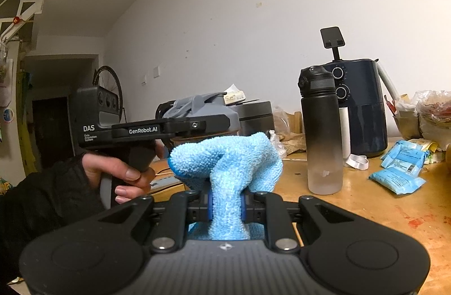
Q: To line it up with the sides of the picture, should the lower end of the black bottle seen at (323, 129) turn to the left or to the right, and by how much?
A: Turn it 4° left
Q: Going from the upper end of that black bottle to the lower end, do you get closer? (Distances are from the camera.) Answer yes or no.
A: No
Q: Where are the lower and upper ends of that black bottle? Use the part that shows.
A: (324, 194) and (315, 65)
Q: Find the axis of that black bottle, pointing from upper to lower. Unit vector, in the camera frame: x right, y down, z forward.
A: [0.13, 0.98, 0.18]
